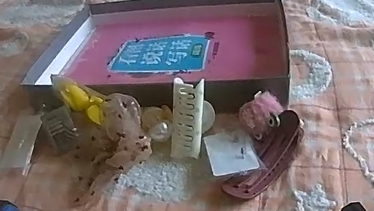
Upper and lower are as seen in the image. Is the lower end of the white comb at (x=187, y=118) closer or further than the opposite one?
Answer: further
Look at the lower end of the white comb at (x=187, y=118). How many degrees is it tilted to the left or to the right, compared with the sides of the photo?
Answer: 4 deg to the left
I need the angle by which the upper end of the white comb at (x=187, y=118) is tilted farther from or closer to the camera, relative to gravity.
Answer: 32 deg farther from the camera
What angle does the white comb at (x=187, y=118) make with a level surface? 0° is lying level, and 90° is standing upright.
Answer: 55 deg
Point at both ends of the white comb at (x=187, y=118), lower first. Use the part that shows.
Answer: (x=184, y=158) and (x=190, y=78)
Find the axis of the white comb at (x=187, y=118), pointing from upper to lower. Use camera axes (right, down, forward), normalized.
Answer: (-0.07, 0.99, 0.15)
